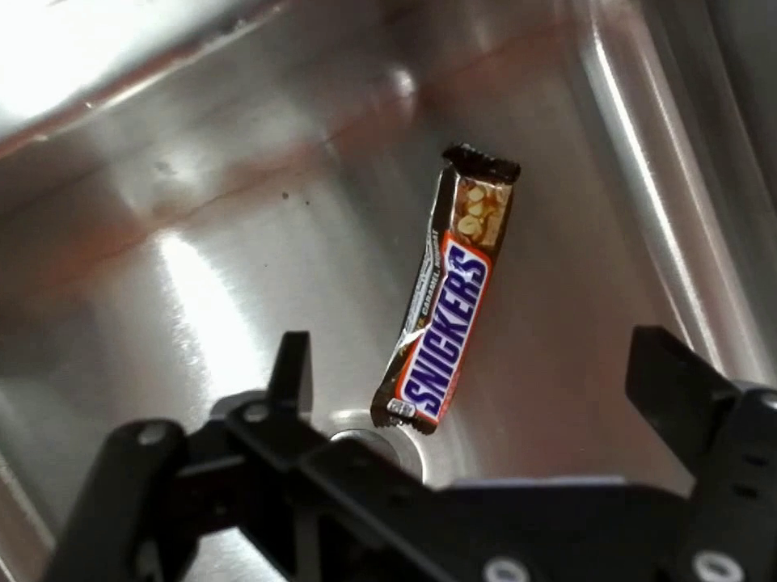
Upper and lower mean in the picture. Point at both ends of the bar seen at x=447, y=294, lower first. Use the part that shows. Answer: x=401, y=434 and x=493, y=152
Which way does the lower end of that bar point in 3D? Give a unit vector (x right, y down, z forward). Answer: (-0.28, 0.93, 0.23)
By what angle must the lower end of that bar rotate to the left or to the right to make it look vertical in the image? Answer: turn it right by 18°
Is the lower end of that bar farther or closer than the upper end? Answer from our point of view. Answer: farther
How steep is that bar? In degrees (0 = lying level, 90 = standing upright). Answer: 1°
